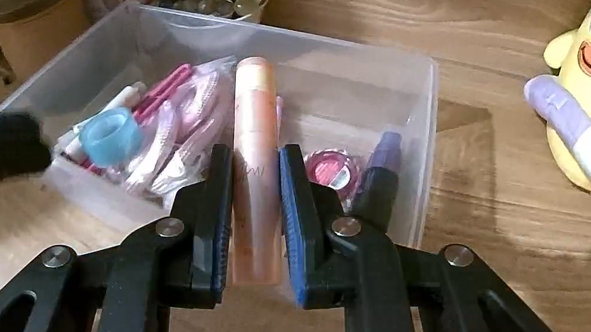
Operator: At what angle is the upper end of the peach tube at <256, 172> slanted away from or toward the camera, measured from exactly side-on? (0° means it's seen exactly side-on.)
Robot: 22 degrees away
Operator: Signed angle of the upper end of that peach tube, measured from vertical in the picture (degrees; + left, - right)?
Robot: 2
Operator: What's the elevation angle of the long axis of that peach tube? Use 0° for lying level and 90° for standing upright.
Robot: 16 degrees
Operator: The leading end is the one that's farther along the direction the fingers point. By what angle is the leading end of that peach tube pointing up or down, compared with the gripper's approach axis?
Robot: 39 degrees up
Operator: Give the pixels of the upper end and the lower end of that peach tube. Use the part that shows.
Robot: <253, 57> and <259, 285>
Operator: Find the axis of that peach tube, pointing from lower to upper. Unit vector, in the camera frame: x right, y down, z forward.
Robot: x=-0.08, y=-0.94, z=0.34
